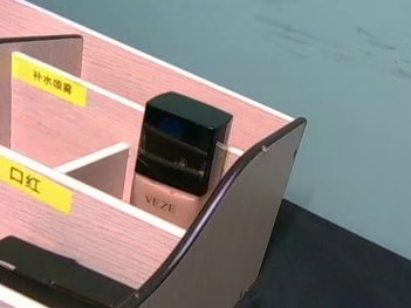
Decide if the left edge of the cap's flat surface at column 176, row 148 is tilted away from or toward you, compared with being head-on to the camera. Away.
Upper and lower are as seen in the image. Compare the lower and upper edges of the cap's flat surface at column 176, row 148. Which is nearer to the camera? Upper.
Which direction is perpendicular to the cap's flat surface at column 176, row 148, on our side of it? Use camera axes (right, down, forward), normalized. (-0.38, 0.35, -0.85)
